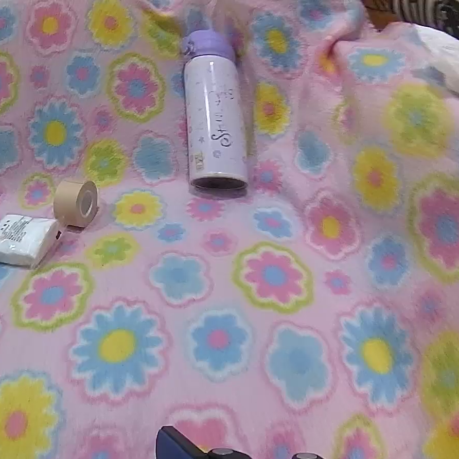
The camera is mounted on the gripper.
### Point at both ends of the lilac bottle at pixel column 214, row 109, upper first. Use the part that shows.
column 207, row 29 and column 216, row 190

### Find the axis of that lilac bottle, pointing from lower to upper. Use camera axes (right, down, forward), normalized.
(0.05, -0.99, 0.14)

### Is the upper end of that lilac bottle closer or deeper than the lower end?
Deeper

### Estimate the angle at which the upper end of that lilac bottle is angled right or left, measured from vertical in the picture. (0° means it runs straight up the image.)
Left by 3 deg

